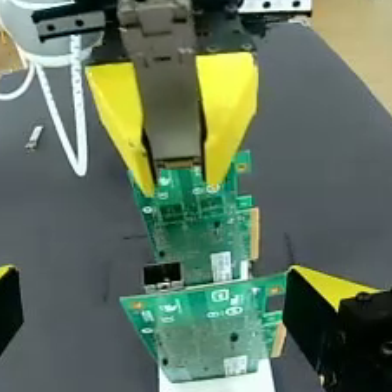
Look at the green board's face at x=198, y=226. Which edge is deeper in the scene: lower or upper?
lower
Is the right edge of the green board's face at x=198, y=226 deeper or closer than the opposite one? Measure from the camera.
deeper
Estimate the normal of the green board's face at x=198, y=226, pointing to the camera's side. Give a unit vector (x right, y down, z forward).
(0.11, 0.69, -0.72)
